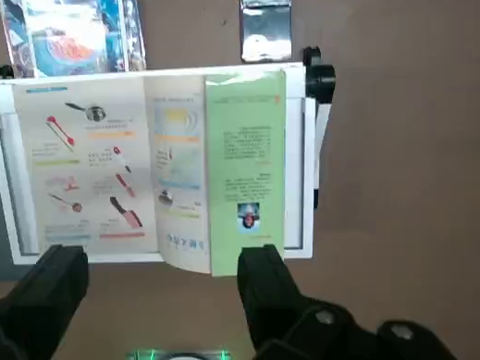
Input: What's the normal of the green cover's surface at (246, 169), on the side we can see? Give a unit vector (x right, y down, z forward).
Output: (0.22, 0.29, -0.93)
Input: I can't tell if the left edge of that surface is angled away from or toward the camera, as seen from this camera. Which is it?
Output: toward the camera
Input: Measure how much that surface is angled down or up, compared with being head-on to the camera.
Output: 16 deg down
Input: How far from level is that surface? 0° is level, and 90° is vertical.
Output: 7 deg
